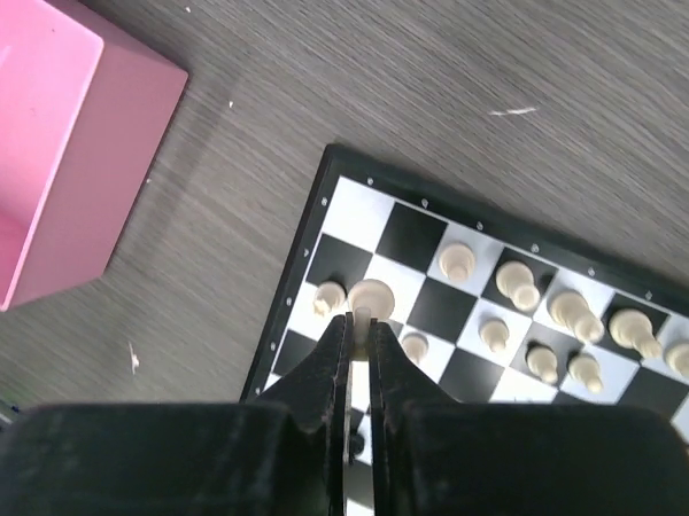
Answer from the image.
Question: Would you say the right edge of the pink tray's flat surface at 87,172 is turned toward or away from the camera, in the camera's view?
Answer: away from the camera

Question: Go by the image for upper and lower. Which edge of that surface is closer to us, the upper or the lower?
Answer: the upper edge

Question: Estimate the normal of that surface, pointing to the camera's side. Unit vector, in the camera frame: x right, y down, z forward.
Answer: [0.84, 0.54, -0.07]

